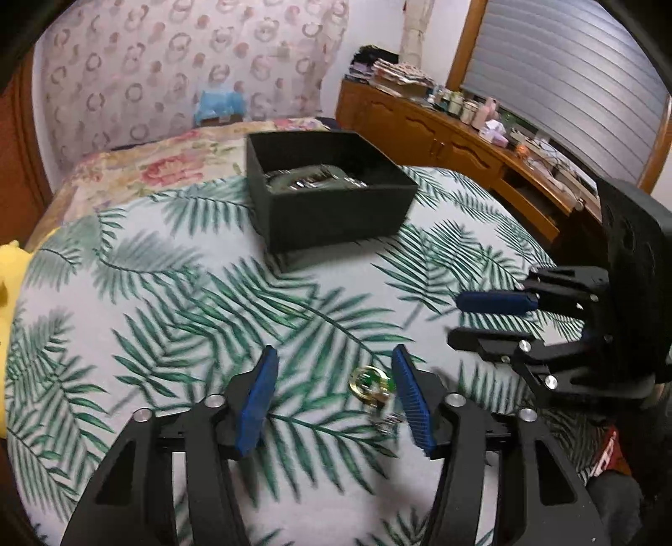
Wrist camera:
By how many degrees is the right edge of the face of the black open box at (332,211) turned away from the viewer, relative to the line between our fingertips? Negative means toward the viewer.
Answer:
22
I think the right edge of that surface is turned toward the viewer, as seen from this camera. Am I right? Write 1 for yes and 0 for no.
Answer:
0
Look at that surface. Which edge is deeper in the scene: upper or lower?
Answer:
lower
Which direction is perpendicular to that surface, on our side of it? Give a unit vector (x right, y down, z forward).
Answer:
(0.38, 0.74, -0.55)
